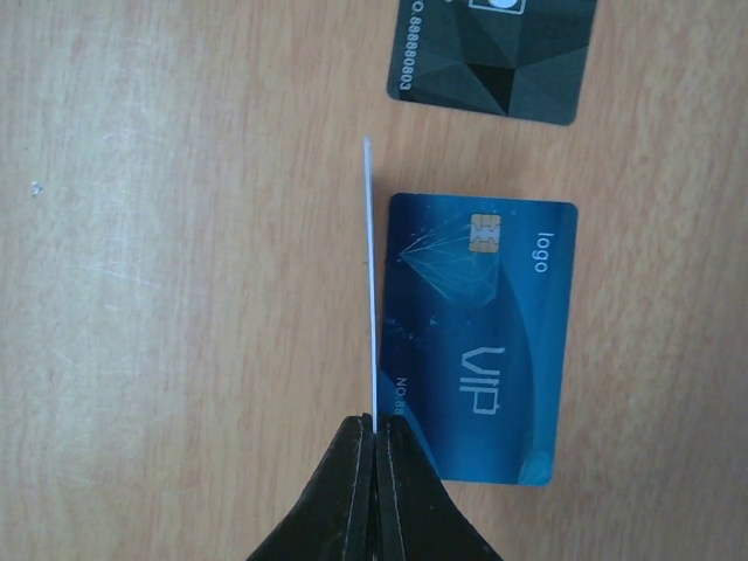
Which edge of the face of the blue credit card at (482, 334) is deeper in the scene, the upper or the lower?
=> Lower.
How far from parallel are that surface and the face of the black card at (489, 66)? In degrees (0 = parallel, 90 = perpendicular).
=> 0°.
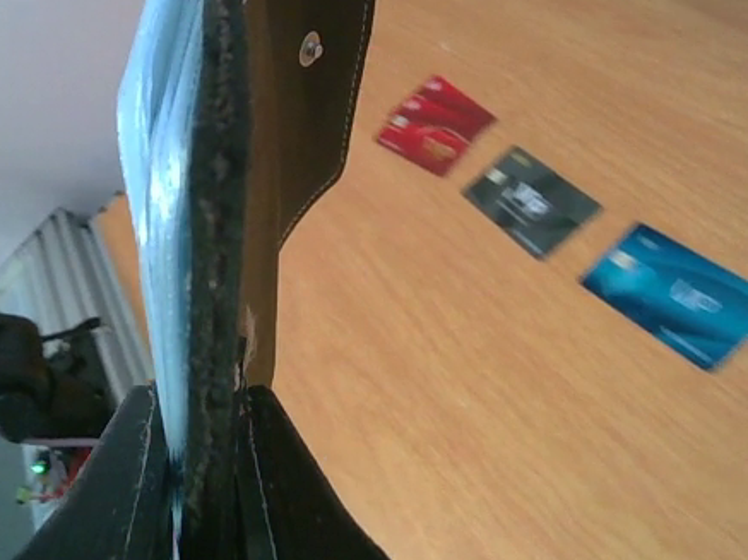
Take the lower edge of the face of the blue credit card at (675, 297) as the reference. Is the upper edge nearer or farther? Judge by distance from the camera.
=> Farther.
